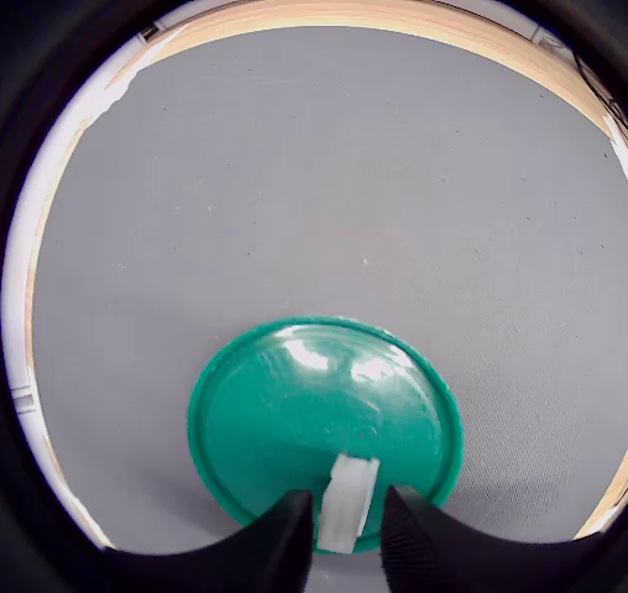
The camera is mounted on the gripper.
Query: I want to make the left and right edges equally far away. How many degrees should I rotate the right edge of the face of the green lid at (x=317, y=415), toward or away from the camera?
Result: Turn it away from the camera by 8 degrees
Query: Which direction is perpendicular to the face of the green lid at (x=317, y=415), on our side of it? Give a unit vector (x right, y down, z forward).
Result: (-0.14, -0.05, -0.99)
